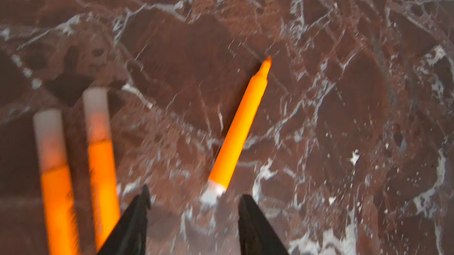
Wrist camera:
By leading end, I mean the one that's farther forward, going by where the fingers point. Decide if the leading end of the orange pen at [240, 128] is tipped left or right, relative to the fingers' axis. Right.
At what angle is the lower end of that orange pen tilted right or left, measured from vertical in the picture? 22° left.
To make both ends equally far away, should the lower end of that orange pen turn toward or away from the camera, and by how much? Turn it 20° away from the camera.
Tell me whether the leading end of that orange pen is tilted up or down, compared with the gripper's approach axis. Up.
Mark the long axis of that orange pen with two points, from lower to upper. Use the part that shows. [208, 205] and [269, 56]
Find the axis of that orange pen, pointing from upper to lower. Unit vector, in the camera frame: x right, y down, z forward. (-0.41, 0.86, -0.30)
